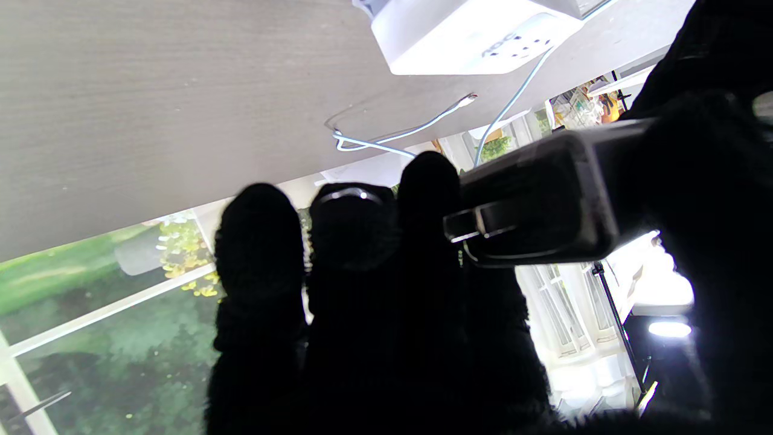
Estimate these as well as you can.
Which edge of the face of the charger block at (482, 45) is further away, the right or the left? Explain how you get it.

Normal (right, down, forward): [0.38, 0.92, 0.00]
Result: right

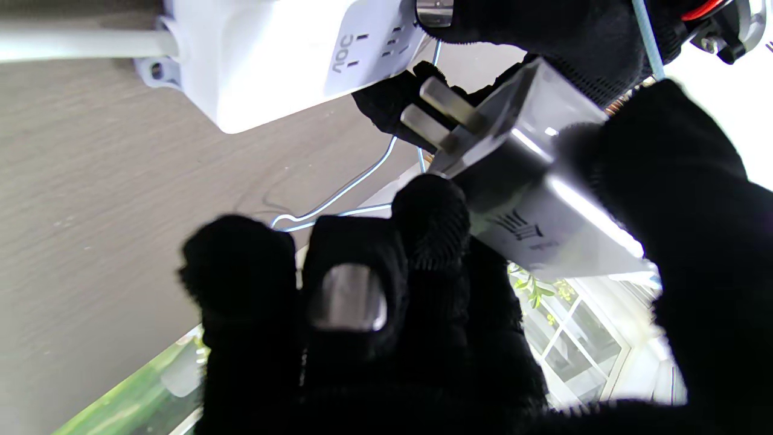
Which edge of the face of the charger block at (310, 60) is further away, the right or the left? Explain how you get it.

Normal (right, down, forward): [0.69, 0.70, -0.15]
Result: right

